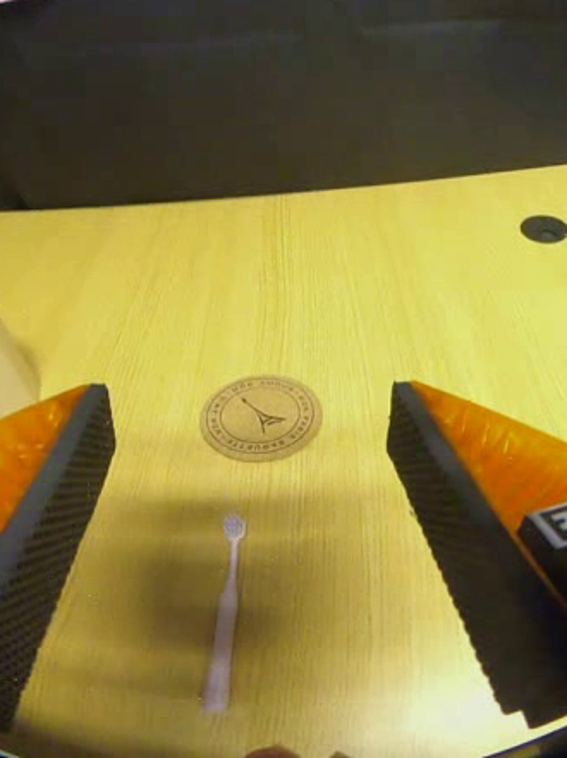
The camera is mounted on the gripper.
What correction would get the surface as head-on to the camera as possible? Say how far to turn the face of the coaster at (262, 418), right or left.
Turn it 6° right

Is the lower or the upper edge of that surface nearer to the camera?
Lower

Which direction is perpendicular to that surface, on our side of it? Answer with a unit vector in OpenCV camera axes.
x=-0.07, y=-0.60, z=-0.80

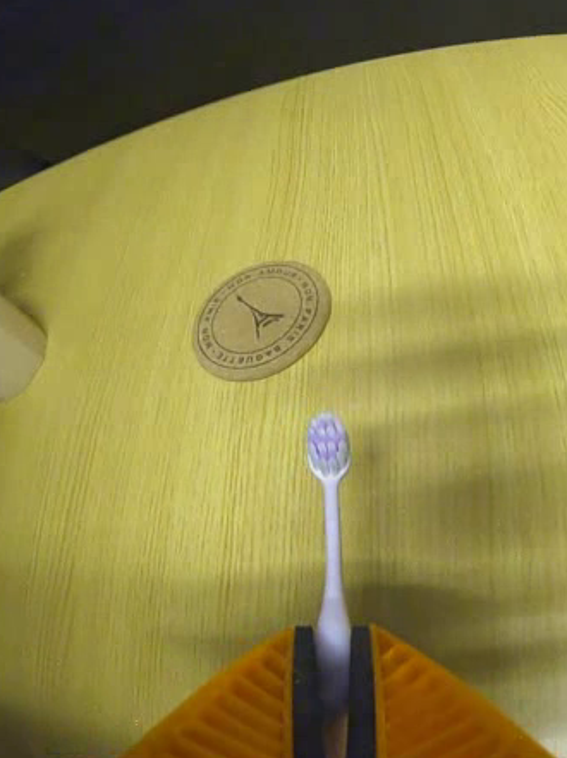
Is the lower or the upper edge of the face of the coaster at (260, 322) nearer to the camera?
Lower

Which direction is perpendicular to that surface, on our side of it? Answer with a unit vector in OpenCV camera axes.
x=-0.36, y=-0.48, z=-0.80

